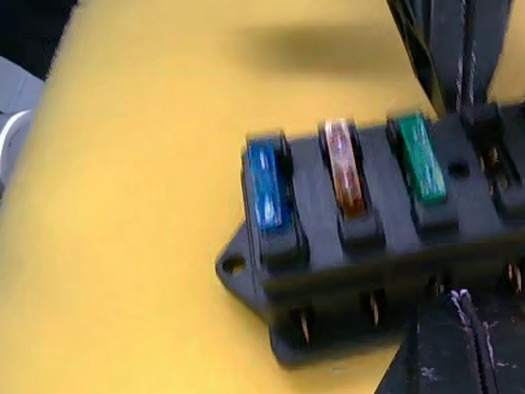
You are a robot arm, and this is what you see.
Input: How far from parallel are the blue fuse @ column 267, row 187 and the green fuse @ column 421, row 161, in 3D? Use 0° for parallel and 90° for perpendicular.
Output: 6 degrees
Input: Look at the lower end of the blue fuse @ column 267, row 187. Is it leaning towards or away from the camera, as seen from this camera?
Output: towards
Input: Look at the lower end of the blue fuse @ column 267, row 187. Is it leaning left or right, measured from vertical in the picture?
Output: right
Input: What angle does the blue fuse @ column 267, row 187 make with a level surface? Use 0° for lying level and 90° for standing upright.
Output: 4 degrees
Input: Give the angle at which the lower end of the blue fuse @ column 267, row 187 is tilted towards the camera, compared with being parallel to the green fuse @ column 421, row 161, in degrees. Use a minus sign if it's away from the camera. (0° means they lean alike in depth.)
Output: 2
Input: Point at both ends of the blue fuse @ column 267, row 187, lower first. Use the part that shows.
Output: column 277, row 231 and column 257, row 141
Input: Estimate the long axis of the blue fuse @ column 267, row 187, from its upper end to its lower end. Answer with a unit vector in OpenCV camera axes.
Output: (0.14, 0.77, -0.63)
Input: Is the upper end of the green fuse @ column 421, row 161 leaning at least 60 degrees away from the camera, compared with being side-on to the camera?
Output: no
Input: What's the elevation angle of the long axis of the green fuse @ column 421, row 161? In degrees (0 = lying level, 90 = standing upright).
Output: 3 degrees
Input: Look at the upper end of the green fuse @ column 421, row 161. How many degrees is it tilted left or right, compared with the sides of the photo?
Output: 15 degrees left
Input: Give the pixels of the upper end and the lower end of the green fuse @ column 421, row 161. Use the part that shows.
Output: column 409, row 116 and column 432, row 204
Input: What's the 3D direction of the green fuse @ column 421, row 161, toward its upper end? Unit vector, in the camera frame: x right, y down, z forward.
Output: (-0.04, -0.80, 0.60)
